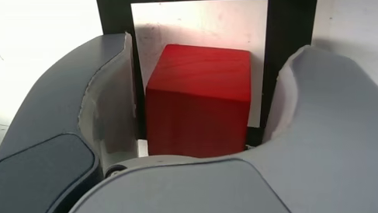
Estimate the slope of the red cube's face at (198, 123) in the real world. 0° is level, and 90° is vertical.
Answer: 6 degrees.
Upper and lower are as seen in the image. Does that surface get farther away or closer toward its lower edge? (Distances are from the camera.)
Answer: Farther away.
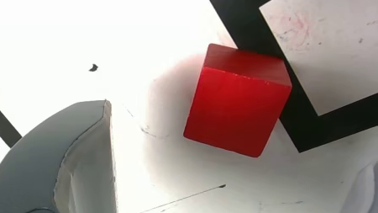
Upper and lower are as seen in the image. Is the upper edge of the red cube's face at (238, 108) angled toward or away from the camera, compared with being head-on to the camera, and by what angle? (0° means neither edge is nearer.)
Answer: Toward by 25 degrees.
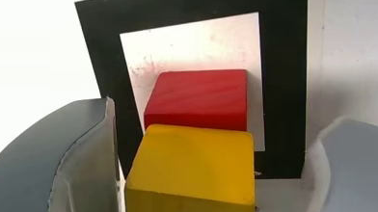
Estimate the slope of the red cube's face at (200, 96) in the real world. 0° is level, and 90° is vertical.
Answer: 89 degrees.
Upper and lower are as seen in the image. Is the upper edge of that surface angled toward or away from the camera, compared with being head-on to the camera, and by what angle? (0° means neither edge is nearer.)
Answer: Away by 62 degrees.
